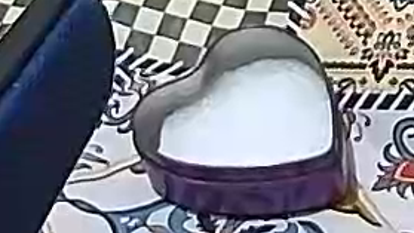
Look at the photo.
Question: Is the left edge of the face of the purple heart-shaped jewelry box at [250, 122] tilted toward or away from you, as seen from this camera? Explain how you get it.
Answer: Normal (right, down, forward): (-0.23, -0.66, -0.72)
Result: away from me

